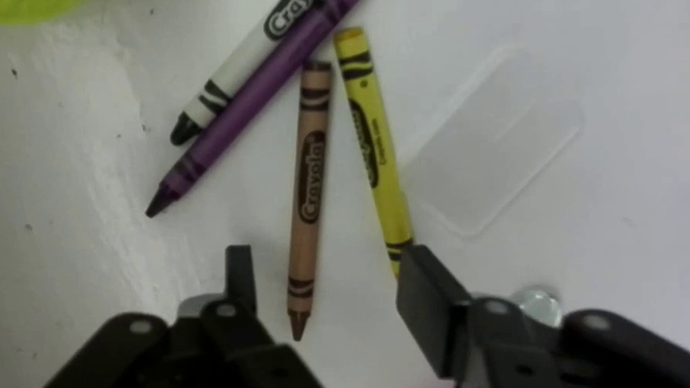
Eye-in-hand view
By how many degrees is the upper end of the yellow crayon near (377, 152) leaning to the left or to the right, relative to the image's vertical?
14° left.
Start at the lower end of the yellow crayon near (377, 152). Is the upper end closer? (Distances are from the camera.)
Yes.
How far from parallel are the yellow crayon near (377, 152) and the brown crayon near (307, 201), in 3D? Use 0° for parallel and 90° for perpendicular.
19°.
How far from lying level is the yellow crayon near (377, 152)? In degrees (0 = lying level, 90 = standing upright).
0°.
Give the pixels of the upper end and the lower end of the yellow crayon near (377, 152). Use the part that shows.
(347, 28) and (408, 275)
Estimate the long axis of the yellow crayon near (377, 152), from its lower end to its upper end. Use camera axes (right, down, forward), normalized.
[-0.24, -0.90, -0.35]
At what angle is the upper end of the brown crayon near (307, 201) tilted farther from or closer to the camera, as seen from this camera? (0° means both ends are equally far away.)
19° closer.
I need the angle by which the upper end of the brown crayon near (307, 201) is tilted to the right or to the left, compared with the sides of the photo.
4° right.
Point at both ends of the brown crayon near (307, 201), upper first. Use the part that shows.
(317, 61) and (298, 341)
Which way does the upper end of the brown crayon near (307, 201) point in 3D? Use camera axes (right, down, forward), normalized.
[0.08, -0.95, -0.29]
